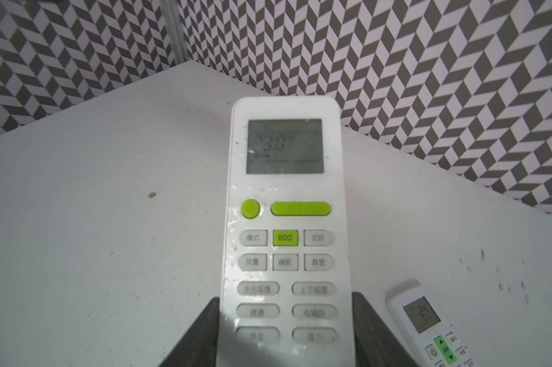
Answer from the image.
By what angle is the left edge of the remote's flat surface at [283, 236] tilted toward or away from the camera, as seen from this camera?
1° away from the camera.
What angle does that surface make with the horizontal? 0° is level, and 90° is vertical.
29°.
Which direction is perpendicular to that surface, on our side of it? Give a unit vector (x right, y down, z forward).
(-0.04, -0.24, -0.97)
